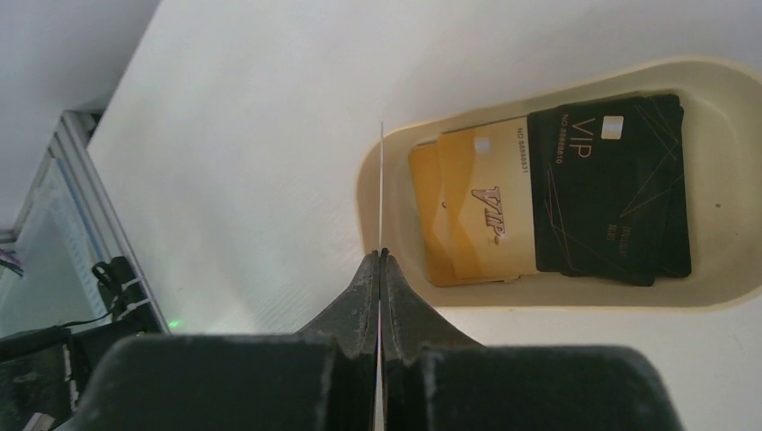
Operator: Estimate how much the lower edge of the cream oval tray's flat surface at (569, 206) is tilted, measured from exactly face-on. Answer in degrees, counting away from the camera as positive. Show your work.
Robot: Normal (right, down, forward): [-0.50, 0.07, -0.86]
Result: 3
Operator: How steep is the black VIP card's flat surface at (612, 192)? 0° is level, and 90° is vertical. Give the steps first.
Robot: Normal (right, down, forward): [-0.49, 0.06, -0.87]
Up: [-0.51, 0.09, -0.86]
Result: 2°
